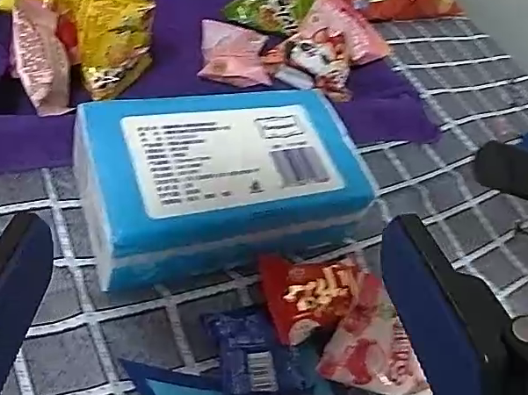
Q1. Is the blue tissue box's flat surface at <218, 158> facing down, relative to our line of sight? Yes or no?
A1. no

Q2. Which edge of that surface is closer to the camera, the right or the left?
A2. left

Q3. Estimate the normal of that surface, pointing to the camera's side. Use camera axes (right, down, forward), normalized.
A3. x=0.32, y=-0.55, z=-0.77

